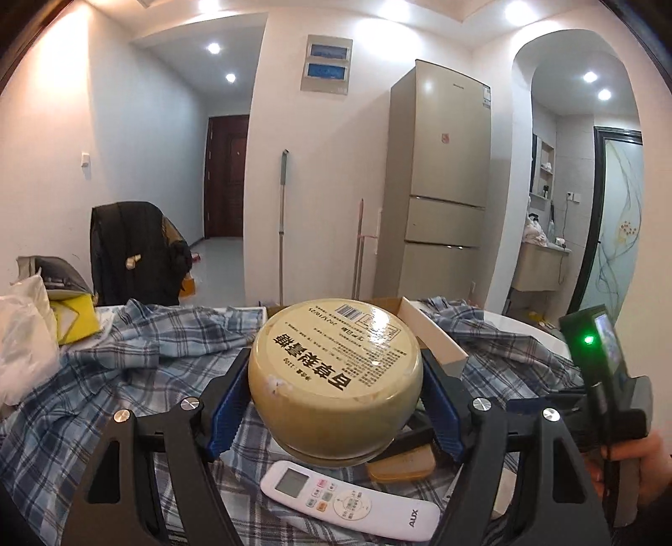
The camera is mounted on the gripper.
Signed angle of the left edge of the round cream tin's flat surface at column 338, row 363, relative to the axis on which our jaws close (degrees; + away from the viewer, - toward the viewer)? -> -1
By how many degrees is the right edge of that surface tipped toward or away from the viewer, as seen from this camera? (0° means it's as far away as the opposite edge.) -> away by 3°
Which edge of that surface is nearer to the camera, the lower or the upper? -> lower
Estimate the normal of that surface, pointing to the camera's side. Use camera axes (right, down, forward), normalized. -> (0.04, -0.89, -0.45)
